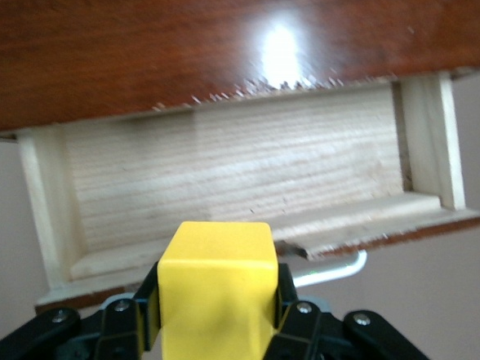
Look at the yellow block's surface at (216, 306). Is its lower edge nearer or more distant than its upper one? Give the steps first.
Normal (right, down, forward): (-0.01, 0.17, -0.99)
Result: more distant
